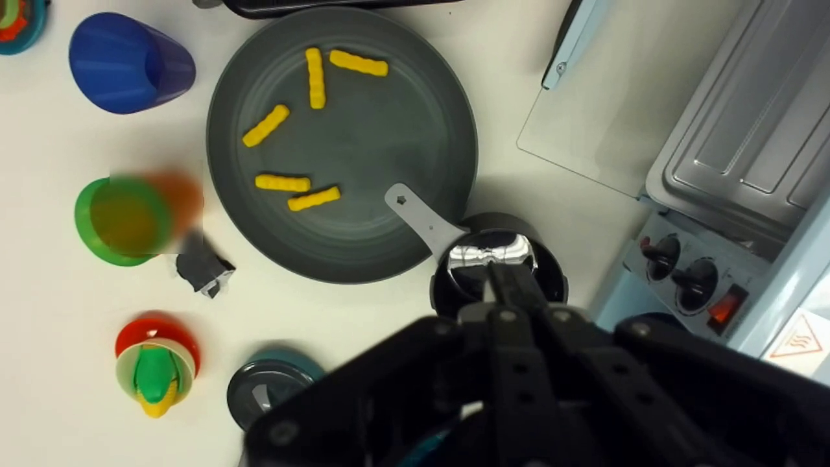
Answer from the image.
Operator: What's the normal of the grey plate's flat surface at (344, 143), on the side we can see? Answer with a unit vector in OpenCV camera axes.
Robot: (-0.06, 0.30, -0.95)
